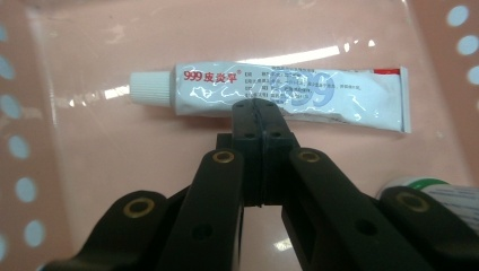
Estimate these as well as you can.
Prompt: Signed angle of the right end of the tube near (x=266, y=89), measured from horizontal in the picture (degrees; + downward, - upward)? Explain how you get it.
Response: Ends: right (x=416, y=99); left (x=130, y=82)
Result: 3

